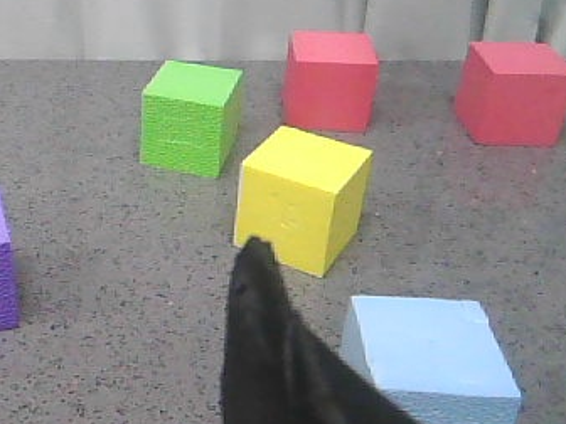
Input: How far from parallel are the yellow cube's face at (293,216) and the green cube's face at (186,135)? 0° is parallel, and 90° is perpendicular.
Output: 13 degrees
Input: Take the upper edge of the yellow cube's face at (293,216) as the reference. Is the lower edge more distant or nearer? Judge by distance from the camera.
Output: more distant
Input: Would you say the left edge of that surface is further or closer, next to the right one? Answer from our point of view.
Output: further
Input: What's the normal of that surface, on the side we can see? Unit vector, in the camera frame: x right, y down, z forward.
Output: x=-0.41, y=0.48, z=-0.78
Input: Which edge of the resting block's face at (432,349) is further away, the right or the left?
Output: the right edge
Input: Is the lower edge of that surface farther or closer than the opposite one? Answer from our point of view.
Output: closer
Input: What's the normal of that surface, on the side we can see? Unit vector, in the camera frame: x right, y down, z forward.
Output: x=0.11, y=-0.82, z=-0.57
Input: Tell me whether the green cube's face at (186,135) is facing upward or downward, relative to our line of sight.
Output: downward
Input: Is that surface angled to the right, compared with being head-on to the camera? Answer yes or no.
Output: no
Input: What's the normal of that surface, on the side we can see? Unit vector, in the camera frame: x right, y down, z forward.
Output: x=-0.19, y=0.55, z=-0.81
